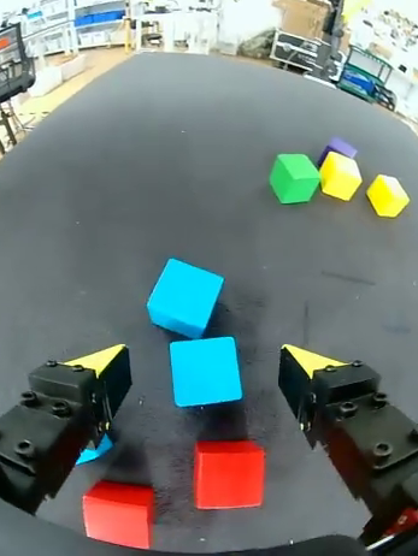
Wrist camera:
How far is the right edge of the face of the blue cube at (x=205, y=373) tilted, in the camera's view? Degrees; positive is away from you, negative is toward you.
4
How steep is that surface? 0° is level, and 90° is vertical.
1°.
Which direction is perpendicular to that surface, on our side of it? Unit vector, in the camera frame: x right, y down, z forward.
[0.08, -0.43, -0.90]
